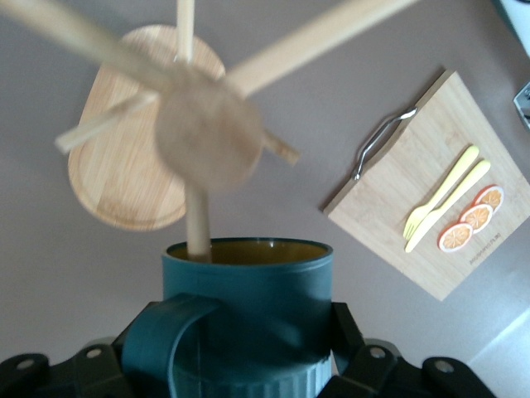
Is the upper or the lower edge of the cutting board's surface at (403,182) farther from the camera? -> lower
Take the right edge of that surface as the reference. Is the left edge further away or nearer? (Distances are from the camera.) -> nearer
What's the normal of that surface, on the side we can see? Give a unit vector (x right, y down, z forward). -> (0.25, 0.41, -0.87)
